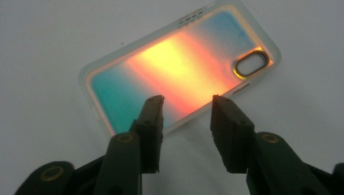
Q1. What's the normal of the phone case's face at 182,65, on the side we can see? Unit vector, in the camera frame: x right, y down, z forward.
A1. [0.05, -0.20, -0.98]

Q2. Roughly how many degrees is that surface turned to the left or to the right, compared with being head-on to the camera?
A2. To the right by 6°.

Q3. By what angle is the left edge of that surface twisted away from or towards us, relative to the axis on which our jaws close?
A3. Towards us by 2°.

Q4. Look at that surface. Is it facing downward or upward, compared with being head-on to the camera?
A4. Upward.

